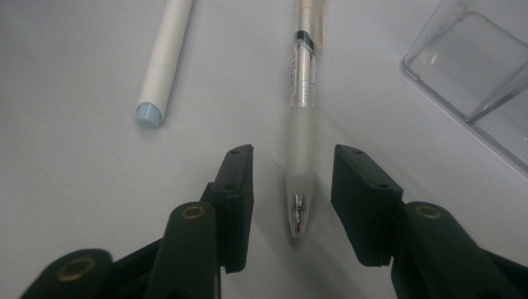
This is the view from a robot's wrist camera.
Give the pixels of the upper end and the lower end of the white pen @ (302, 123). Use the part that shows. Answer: (307, 0) and (296, 237)
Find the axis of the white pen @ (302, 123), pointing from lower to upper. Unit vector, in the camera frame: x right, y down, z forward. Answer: [0.09, -0.94, 0.34]
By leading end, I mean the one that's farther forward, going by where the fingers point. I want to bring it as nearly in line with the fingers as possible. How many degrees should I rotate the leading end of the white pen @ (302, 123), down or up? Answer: turn it 52° down
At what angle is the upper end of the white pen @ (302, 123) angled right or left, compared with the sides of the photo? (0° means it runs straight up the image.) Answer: 3° right
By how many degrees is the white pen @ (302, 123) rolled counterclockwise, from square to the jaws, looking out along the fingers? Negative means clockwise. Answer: -6
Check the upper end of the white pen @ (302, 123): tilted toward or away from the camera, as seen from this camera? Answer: away from the camera
